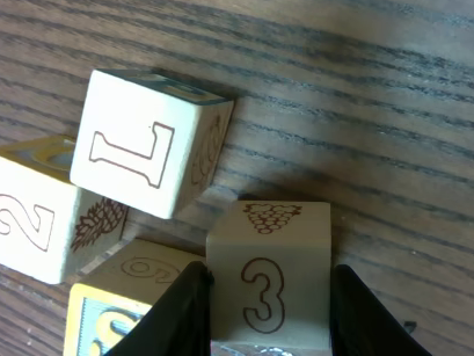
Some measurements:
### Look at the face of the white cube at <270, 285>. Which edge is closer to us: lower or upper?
upper

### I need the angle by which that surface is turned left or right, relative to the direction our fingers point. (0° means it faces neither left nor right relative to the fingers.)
5 degrees left

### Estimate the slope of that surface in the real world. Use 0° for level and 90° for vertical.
9 degrees

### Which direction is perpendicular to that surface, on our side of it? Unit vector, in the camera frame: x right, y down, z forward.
(-0.19, 0.10, -0.98)

